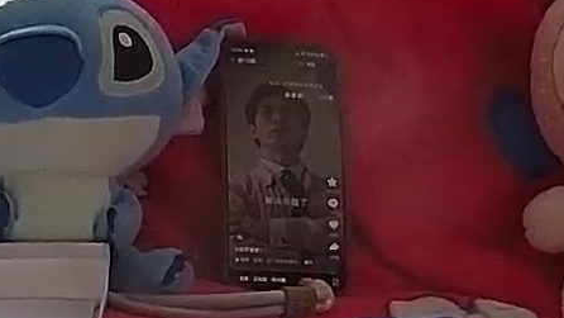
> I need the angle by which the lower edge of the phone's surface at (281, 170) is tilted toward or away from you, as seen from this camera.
Toward me by 15°.
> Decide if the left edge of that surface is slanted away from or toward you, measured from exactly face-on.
Toward me.
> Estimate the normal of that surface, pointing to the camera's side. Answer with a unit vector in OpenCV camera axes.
[0.15, -0.26, -0.95]
